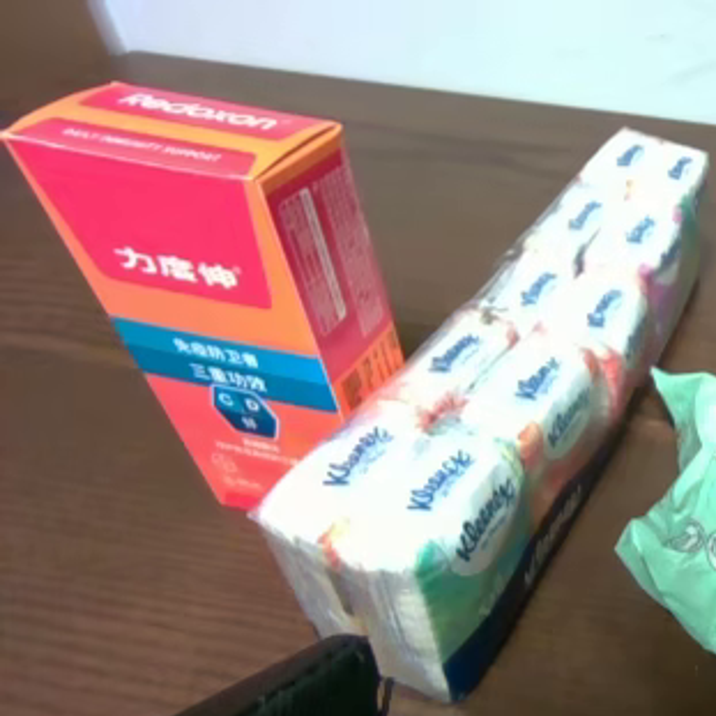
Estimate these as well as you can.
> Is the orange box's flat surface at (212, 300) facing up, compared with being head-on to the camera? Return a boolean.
false
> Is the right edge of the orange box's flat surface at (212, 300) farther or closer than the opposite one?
closer
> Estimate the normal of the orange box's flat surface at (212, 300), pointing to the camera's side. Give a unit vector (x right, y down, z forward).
(-0.46, 0.64, -0.62)
